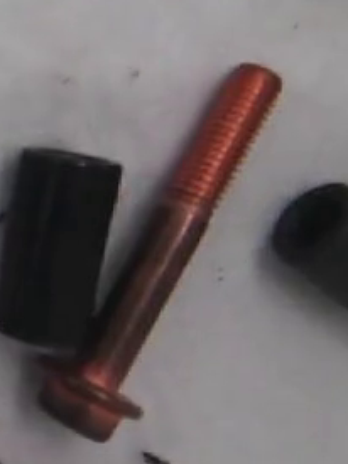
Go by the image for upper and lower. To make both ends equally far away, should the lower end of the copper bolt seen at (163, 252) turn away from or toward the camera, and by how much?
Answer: Turn it away from the camera by 4°.
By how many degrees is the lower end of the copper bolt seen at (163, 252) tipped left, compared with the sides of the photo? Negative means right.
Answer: 27
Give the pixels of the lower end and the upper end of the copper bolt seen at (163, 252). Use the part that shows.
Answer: (72, 428) and (260, 66)
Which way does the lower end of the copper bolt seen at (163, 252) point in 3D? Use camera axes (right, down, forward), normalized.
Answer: [-0.43, 0.90, -0.10]
